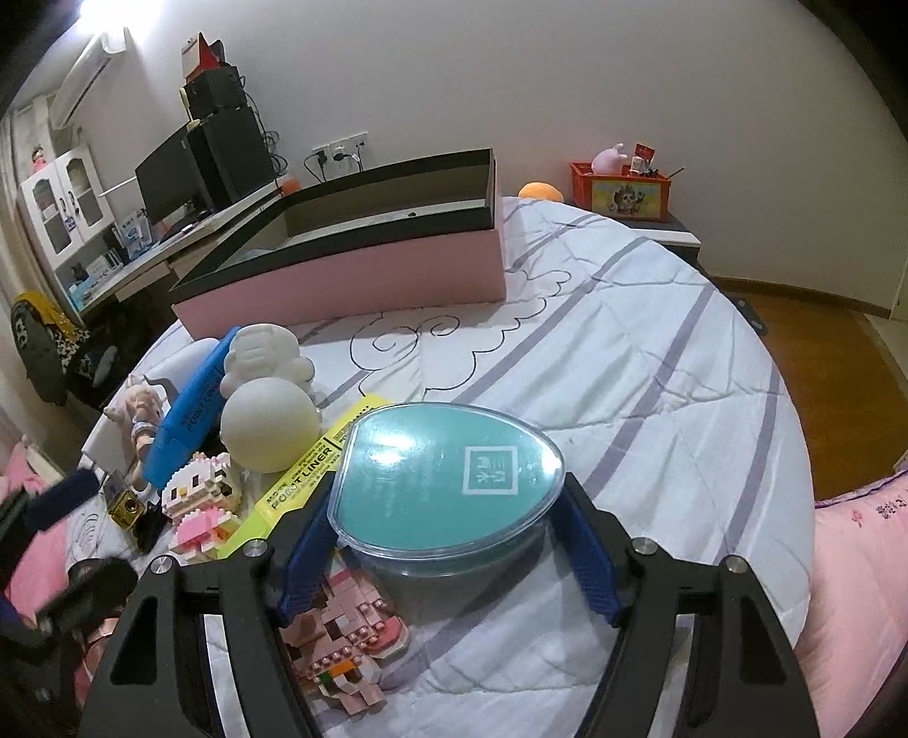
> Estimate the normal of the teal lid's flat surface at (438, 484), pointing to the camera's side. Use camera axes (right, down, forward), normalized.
(-0.11, -0.71, -0.69)
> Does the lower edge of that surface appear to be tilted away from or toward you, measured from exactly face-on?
toward
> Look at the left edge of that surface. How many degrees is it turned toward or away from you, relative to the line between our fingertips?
8 deg away
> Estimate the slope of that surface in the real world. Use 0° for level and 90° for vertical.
4 deg
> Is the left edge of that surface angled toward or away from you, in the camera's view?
away
